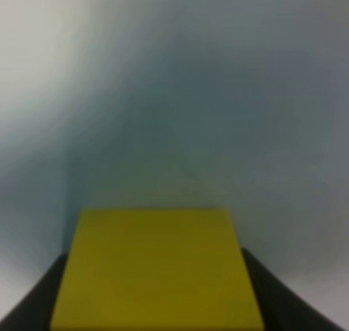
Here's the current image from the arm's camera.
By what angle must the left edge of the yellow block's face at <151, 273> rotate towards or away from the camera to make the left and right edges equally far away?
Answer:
Turn it away from the camera by 2 degrees.
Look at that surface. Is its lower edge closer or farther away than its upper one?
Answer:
Closer.
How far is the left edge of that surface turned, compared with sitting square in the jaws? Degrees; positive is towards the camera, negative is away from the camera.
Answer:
-1
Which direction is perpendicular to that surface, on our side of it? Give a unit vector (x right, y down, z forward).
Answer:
[0.05, -0.84, -0.54]
